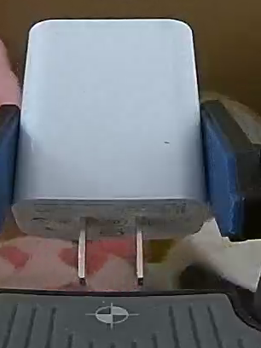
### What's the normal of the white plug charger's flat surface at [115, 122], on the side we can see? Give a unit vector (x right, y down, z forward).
x=-0.01, y=-0.31, z=-0.95

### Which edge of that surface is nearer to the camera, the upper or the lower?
the lower edge

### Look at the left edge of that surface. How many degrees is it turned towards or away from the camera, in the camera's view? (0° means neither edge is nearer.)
2 degrees away from the camera

